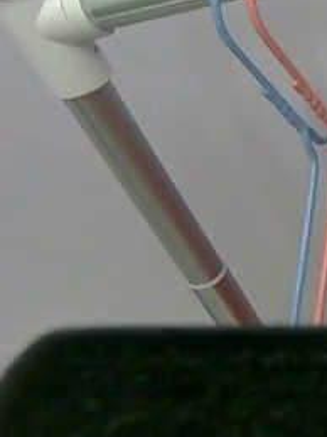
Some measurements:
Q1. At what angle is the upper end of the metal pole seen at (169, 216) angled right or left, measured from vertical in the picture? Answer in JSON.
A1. {"direction": "left", "degrees": 33}

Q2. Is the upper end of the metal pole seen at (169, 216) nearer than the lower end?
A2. yes

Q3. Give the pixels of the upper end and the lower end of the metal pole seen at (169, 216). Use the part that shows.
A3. (87, 91) and (246, 333)

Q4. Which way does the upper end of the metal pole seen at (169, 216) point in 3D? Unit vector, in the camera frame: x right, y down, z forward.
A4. x=-0.42, y=-0.70, z=-0.57

